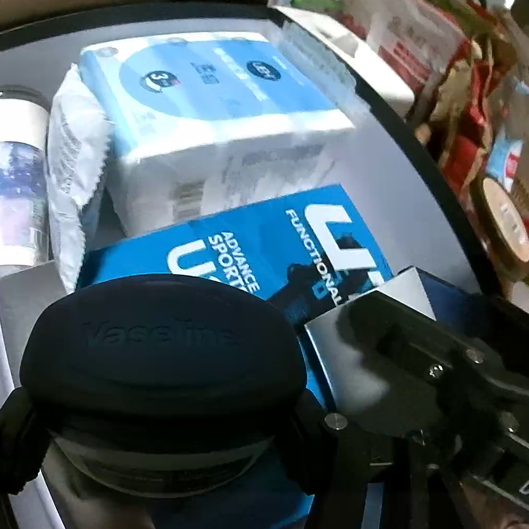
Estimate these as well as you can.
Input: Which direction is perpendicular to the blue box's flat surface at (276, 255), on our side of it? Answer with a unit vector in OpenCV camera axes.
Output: [0.34, -0.43, -0.83]
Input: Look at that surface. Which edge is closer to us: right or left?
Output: left
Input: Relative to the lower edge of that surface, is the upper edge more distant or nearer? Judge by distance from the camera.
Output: more distant
